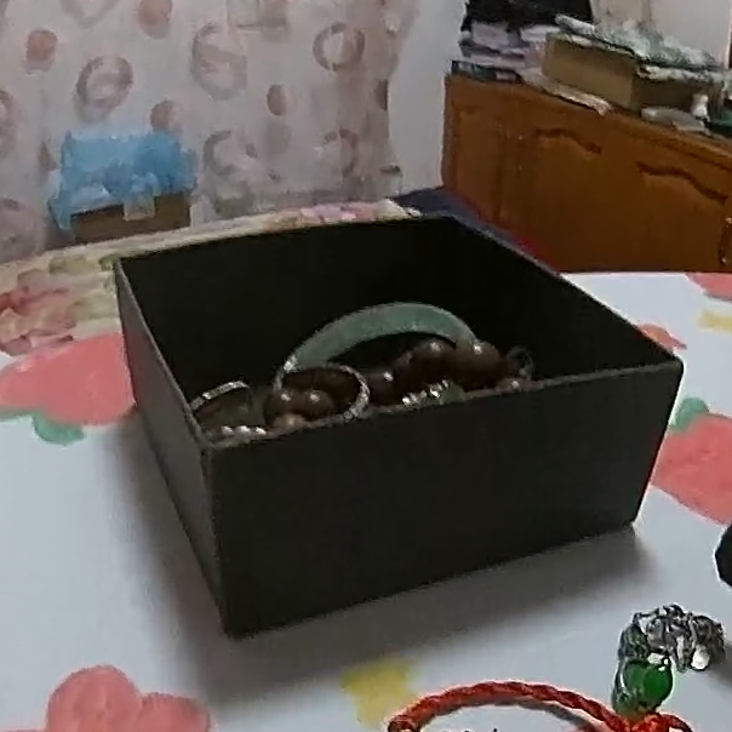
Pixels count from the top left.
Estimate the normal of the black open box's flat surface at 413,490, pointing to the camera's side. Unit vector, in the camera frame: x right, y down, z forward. [0.40, 0.45, -0.80]
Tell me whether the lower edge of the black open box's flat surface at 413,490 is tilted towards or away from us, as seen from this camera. away
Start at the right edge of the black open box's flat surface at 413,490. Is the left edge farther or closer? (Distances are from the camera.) closer
